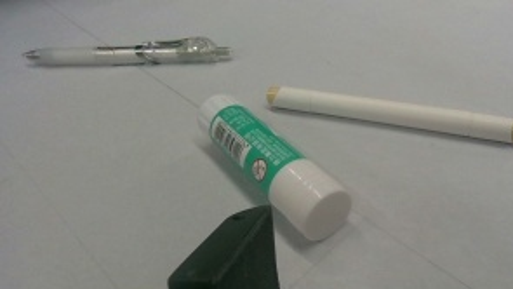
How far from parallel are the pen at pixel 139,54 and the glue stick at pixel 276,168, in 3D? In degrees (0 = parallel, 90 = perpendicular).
49 degrees
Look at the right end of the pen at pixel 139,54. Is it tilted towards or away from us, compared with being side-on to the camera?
towards
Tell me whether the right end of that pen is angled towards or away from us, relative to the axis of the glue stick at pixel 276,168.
away
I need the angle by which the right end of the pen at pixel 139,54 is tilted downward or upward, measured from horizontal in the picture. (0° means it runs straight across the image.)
up by 3 degrees
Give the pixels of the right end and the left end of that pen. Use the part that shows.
229,48 and 27,60
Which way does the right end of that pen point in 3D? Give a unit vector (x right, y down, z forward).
x=0.95, y=-0.07, z=-0.30
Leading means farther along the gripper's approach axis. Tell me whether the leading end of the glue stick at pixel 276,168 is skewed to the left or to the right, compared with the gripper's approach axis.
left
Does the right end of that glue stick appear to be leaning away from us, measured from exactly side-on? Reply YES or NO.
NO
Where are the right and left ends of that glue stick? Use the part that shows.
338,228 and 206,101
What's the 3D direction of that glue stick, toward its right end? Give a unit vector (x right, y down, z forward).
x=0.50, y=0.48, z=-0.72
